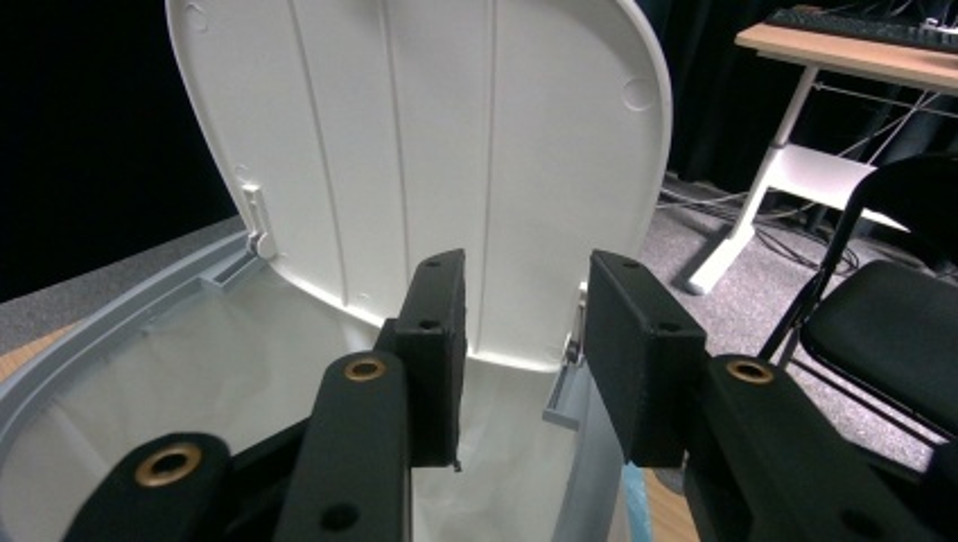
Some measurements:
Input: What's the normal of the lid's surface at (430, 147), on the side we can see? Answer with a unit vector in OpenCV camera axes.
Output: [-0.41, 0.59, -0.70]
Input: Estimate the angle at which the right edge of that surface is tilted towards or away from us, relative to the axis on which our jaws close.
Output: towards us by 24 deg
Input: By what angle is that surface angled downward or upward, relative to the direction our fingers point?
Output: downward by 23 deg
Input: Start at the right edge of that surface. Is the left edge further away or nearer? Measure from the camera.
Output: further away
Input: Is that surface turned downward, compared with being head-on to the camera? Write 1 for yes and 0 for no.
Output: 1
